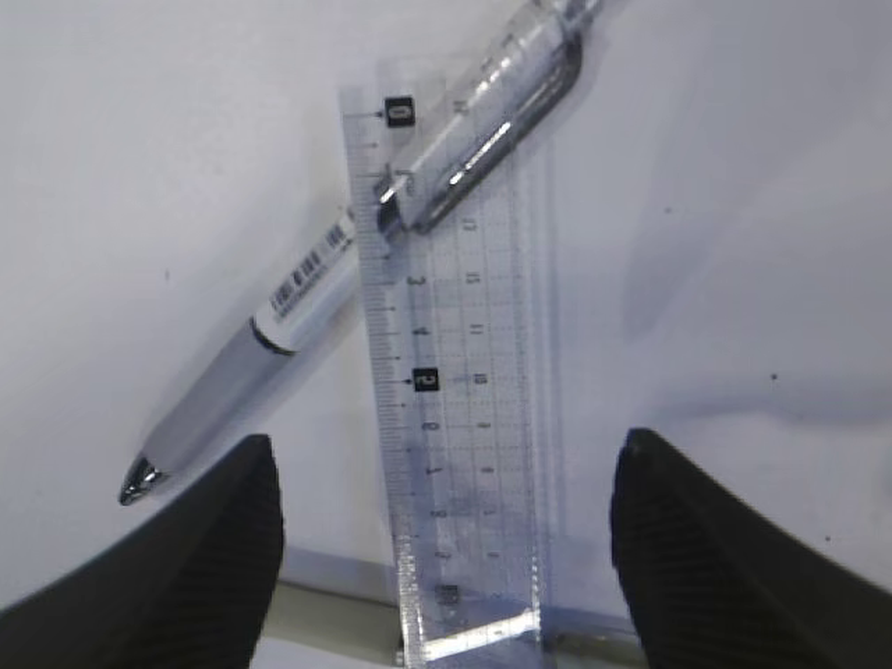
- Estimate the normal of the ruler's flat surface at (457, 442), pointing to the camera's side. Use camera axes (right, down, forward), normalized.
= (0.00, 0.31, -0.95)
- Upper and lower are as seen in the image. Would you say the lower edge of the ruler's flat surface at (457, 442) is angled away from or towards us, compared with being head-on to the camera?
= away
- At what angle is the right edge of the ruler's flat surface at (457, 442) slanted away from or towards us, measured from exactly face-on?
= 1 deg away
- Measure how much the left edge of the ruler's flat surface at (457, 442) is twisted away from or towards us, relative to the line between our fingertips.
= 1 deg away
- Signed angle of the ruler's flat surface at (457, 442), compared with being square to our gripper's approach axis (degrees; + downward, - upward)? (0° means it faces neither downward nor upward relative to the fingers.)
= -9
